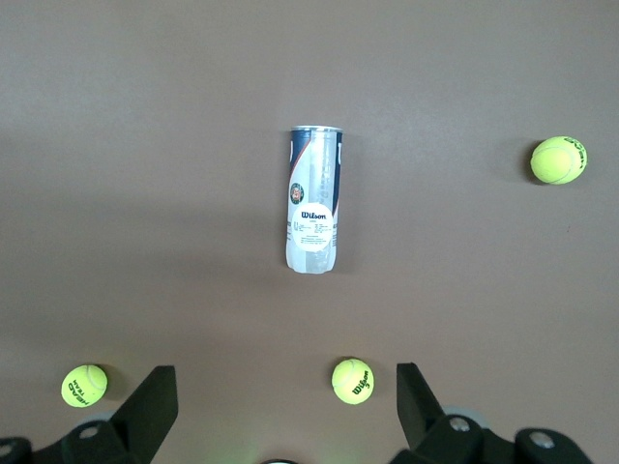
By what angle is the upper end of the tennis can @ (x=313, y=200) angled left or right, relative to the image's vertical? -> 2 deg right
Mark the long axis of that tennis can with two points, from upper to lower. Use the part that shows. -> (x=316, y=125) and (x=310, y=273)
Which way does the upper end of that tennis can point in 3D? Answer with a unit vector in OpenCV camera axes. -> (0.04, -0.98, -0.17)
